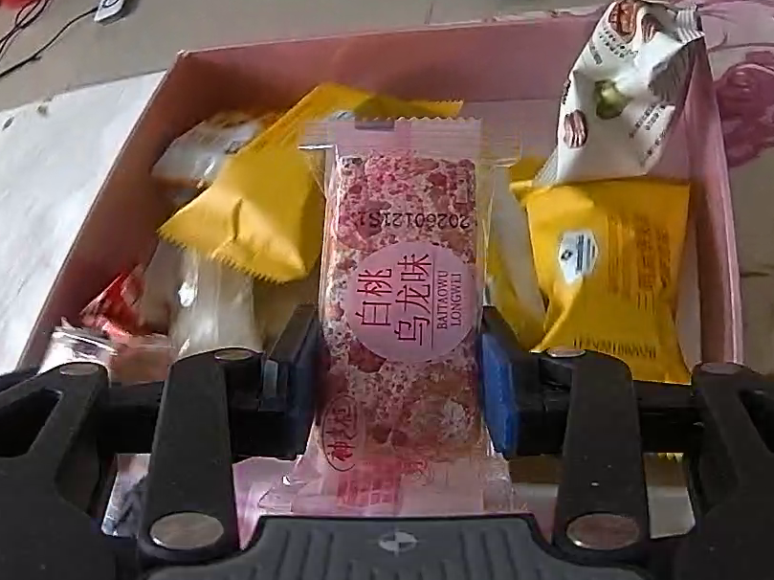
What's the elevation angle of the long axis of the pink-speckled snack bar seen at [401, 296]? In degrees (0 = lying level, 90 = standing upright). 16°
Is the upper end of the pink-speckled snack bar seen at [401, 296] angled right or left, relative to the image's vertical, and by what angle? 2° left
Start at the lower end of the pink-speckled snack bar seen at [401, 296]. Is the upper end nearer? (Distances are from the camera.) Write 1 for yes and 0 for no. 0
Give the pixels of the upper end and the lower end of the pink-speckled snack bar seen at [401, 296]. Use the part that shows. [395, 119] and [407, 472]
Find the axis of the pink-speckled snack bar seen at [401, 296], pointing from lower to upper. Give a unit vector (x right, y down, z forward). x=-0.02, y=-0.96, z=0.28
